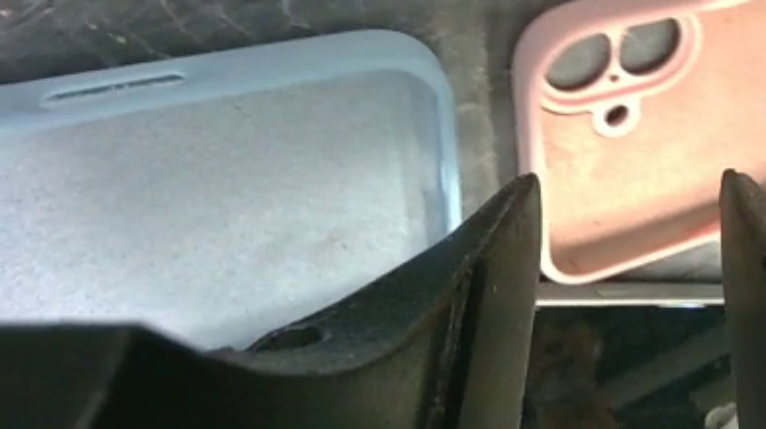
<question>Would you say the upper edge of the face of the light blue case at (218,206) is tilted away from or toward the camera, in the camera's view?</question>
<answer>Toward.</answer>
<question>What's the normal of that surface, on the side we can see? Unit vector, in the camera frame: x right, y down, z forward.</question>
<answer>[0.20, 0.66, -0.73]</answer>
